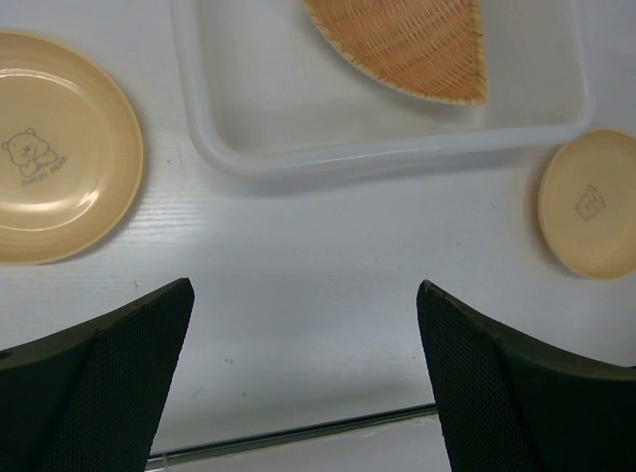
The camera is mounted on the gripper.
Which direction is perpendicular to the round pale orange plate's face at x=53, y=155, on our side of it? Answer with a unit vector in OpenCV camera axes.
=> x=0.28, y=-0.01, z=-0.96
